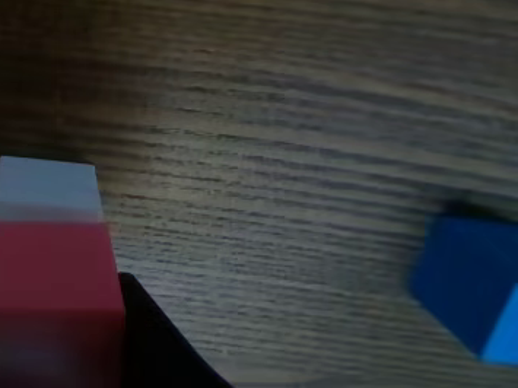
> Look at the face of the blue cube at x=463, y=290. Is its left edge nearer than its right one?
No
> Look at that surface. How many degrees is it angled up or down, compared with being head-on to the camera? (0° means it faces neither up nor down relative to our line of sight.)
Up by 3°
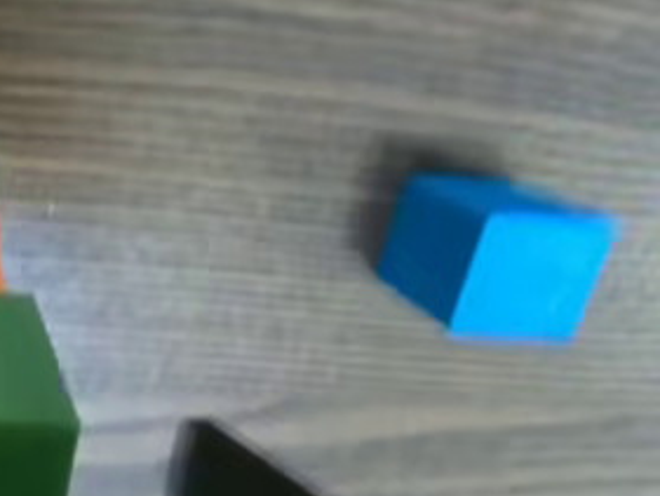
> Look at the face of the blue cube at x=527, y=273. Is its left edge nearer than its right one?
Yes
